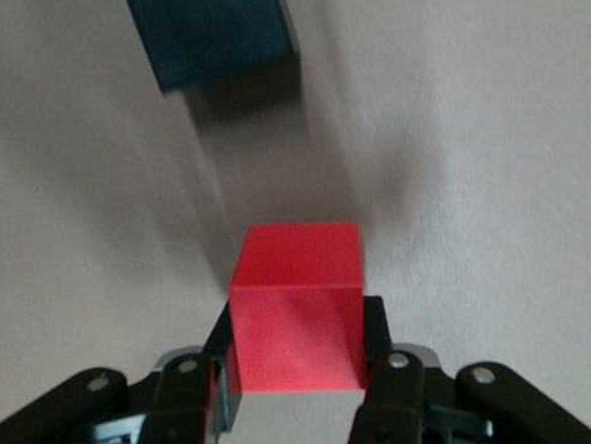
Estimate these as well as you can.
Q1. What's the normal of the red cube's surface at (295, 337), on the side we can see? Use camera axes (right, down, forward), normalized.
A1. [-0.08, 0.35, -0.93]

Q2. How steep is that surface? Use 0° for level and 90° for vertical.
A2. 3 degrees

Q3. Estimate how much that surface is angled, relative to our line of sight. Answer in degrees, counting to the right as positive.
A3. -5

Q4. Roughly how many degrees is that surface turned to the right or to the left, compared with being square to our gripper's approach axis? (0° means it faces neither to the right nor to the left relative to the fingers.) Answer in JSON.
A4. {"direction": "left", "degrees": 1}

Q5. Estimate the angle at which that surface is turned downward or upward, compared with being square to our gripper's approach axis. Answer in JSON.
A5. {"direction": "down", "degrees": 5}

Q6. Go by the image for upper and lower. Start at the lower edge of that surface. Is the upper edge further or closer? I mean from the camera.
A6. closer

